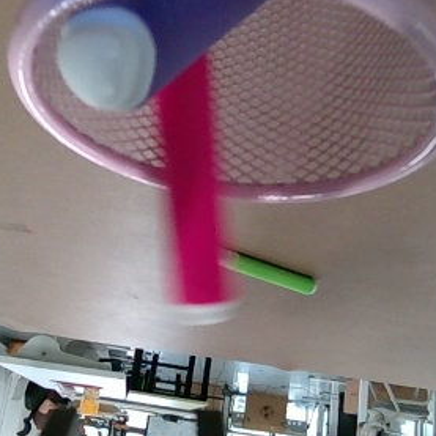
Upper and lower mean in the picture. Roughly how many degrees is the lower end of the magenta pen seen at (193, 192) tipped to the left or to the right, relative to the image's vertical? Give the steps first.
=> Ends: lower (205, 322); upper (181, 59)
Result: 5° right
